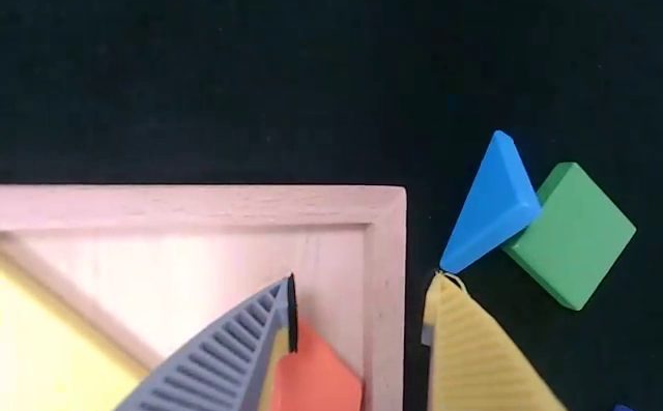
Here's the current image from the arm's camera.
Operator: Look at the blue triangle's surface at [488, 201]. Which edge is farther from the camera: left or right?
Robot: The left edge.
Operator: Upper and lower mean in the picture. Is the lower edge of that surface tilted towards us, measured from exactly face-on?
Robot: Yes.
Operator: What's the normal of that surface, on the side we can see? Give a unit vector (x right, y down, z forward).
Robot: x=-0.78, y=-0.36, z=-0.51
